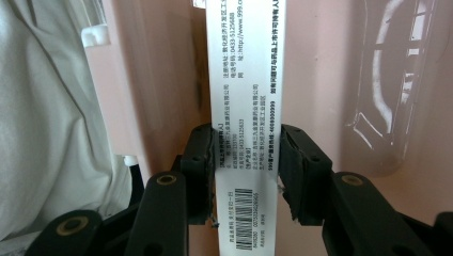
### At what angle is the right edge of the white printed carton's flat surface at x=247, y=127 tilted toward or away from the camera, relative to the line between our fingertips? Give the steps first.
Normal (right, down, forward): [-0.10, 0.30, -0.95]
Line between the fingertips: [1.00, 0.01, 0.01]
Result: Toward by 6 deg

